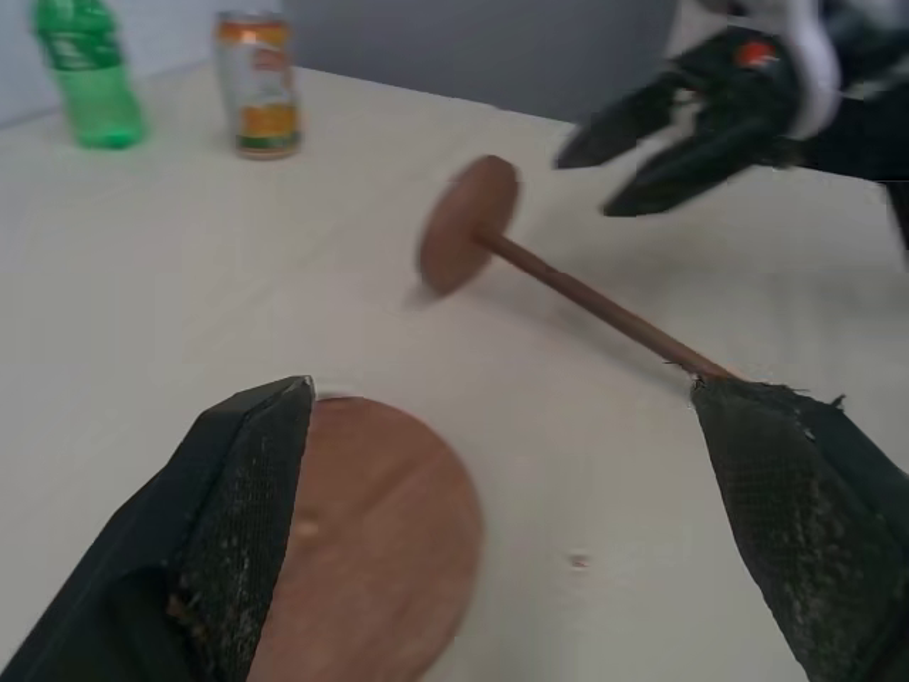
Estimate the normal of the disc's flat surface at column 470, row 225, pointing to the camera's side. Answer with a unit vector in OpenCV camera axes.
x=0.73, y=0.47, z=-0.49
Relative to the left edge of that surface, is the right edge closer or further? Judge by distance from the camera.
further
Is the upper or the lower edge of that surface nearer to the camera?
upper
